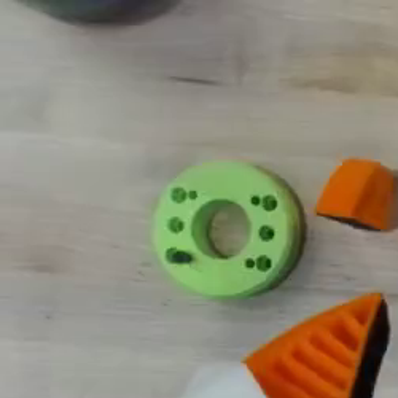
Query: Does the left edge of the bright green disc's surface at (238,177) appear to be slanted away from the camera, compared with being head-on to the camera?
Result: Yep.
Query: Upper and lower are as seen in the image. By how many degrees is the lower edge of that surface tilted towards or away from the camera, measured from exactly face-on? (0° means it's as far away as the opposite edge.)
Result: 10° towards.
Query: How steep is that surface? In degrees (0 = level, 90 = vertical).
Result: 0°.
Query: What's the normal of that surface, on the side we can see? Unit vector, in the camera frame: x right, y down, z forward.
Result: (-0.48, -0.12, -0.87)
